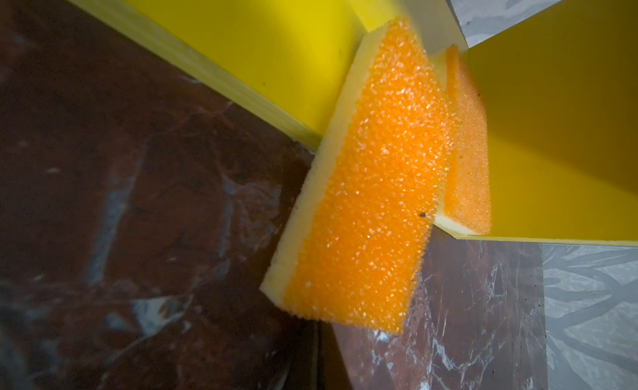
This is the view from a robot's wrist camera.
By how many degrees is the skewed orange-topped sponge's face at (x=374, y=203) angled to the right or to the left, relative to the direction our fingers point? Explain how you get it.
Normal (right, down, forward): x=0.55, y=-0.01, z=-0.84
Fingers: x=-0.02, y=-0.43, z=0.90
Result: To the right by 35°
